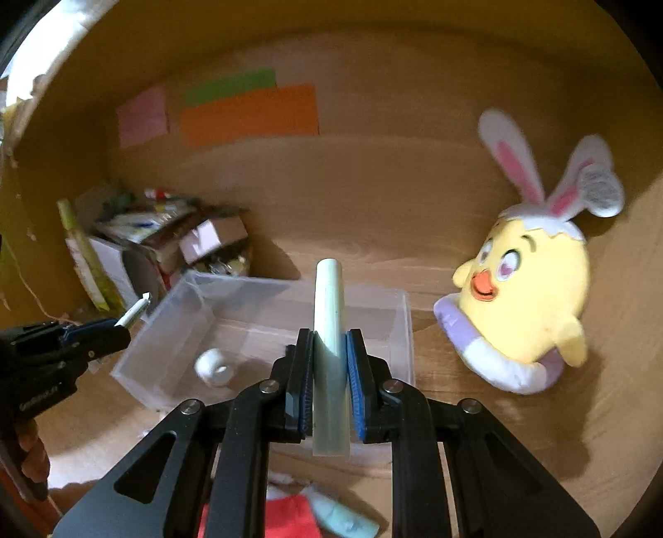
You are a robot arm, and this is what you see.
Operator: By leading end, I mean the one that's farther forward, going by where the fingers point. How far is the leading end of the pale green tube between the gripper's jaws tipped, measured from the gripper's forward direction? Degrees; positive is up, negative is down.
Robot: 35
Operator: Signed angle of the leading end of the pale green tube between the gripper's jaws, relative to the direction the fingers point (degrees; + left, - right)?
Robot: 1
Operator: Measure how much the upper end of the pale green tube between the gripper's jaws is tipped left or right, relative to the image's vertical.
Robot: Left by 1 degree.
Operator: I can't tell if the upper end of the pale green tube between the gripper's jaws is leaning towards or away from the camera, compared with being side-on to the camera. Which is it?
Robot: Away.
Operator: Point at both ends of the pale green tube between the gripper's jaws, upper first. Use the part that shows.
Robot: x=328, y=258 and x=332, y=456
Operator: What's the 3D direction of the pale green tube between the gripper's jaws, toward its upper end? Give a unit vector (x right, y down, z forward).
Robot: (-0.02, -0.75, 0.66)
